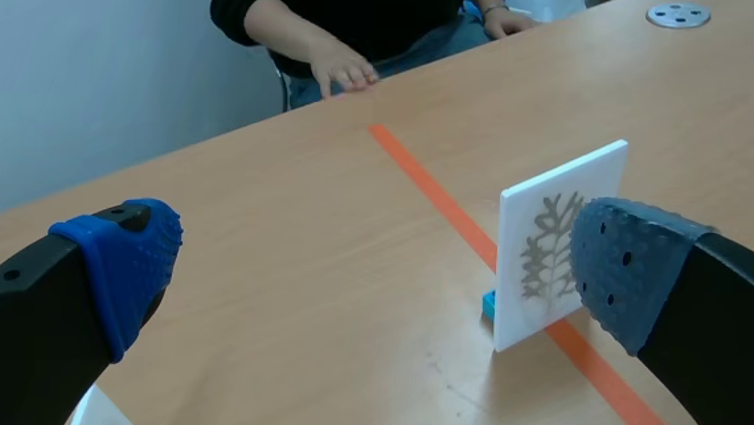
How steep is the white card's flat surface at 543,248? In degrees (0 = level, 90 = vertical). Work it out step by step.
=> Normal (right, down, forward): x=0.47, y=0.52, z=-0.71
Up: x=-0.10, y=-0.72, z=-0.69
Result: 86 degrees
